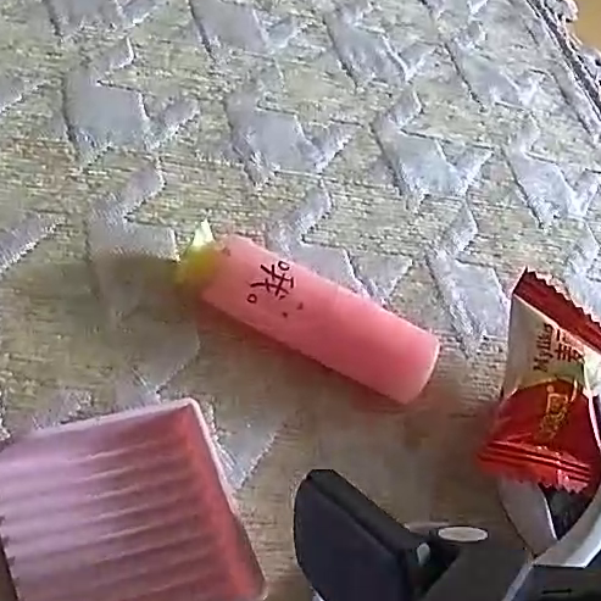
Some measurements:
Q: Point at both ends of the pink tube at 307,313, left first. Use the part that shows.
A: 185,250 and 429,377
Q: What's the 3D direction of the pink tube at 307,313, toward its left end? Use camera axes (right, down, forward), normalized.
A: (-0.88, -0.46, -0.12)
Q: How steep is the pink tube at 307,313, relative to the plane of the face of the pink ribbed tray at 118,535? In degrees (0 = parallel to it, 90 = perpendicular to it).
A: 6 deg
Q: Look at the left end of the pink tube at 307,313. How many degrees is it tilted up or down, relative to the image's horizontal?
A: 28 deg up
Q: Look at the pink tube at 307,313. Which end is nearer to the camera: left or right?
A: left
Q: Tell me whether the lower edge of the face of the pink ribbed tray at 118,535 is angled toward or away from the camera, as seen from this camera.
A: toward
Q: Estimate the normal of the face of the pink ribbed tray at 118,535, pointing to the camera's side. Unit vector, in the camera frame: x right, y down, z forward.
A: (0.27, -0.51, -0.82)
